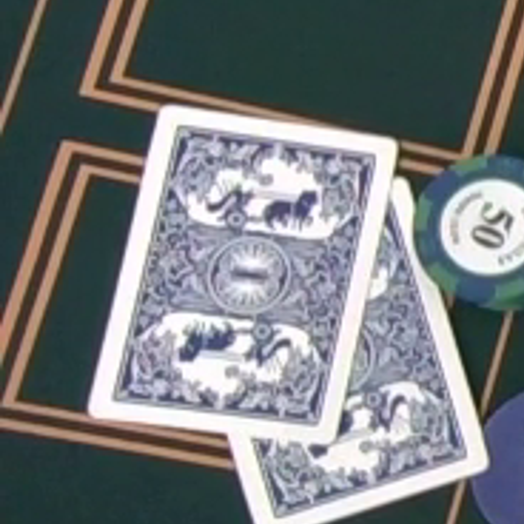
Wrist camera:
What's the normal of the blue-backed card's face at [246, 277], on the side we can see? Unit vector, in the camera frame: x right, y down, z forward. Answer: (-0.49, -0.02, -0.87)
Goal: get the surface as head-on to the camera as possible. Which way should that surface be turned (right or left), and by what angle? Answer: turn it right by 30°
